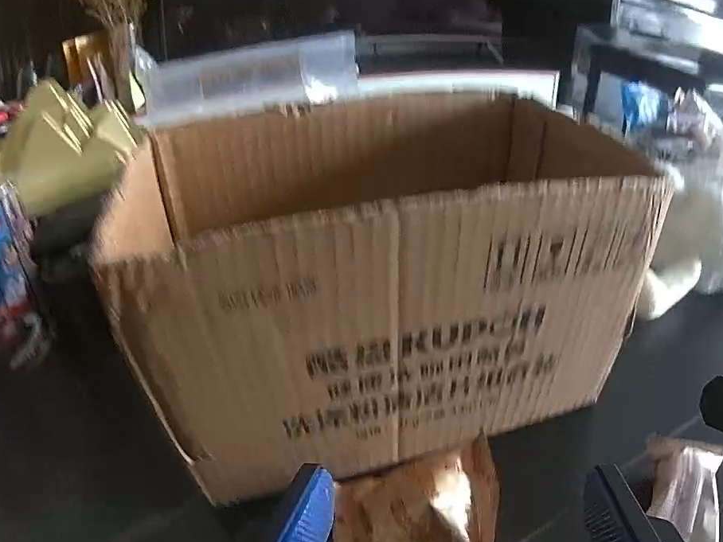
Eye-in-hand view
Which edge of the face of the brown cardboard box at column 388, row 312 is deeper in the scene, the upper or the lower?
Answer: the lower edge
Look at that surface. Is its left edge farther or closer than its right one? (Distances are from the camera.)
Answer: closer
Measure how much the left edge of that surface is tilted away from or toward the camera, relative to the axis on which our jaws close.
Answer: 22 degrees toward the camera
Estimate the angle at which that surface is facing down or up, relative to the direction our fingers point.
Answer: 30 degrees down
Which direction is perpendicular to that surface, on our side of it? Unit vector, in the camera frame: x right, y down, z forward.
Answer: (0.24, 0.55, -0.80)
